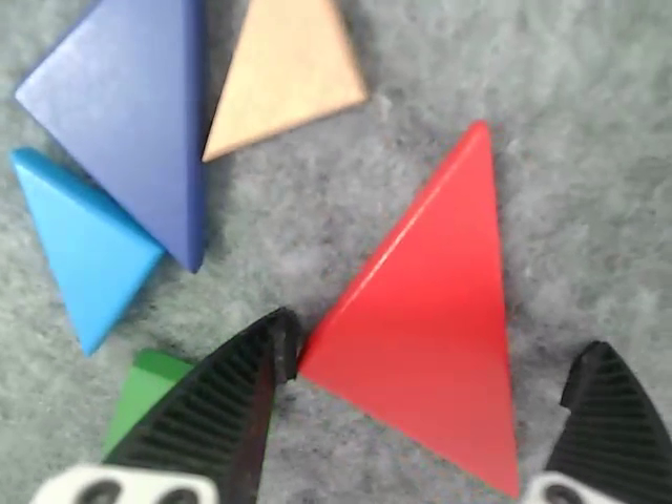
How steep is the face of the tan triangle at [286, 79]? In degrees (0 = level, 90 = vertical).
2°
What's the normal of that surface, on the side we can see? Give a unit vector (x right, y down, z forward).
x=-0.05, y=0.44, z=-0.90
